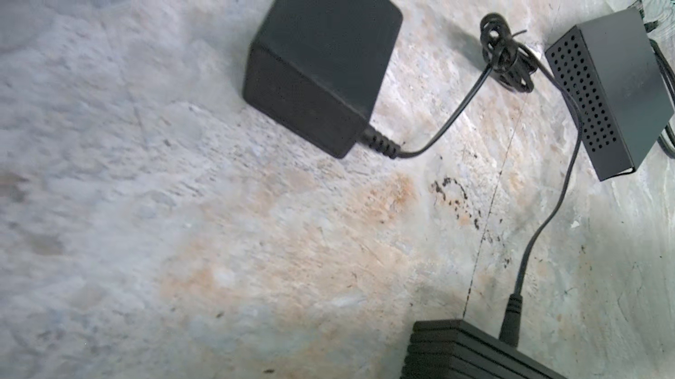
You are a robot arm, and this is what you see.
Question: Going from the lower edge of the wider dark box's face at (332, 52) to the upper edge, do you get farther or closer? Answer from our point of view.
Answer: farther

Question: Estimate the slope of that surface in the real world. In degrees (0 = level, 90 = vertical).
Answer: 1°

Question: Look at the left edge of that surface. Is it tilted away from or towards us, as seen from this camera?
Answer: towards

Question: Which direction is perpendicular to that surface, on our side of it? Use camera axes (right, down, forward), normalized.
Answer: [0.35, -0.37, -0.86]

